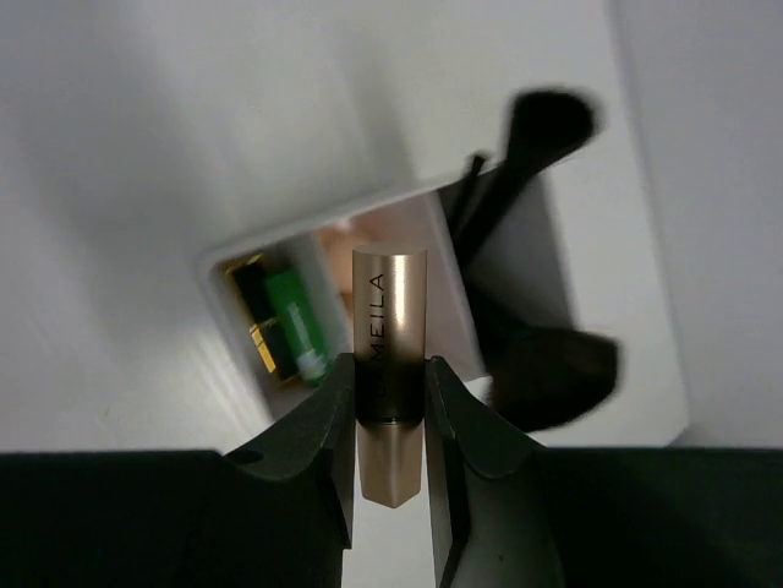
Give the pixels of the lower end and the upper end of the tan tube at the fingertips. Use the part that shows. (392, 506) and (387, 243)
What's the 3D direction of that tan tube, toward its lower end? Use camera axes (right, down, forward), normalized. x=0.02, y=0.97, z=0.26
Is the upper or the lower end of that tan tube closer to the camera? Upper.
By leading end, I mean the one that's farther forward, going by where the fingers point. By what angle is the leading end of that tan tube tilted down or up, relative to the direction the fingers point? Up by 57 degrees.
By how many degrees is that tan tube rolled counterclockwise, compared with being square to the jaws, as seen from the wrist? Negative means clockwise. 1
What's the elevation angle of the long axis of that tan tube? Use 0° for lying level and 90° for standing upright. 6 degrees.
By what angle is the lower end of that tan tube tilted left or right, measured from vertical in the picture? Right by 1 degree.
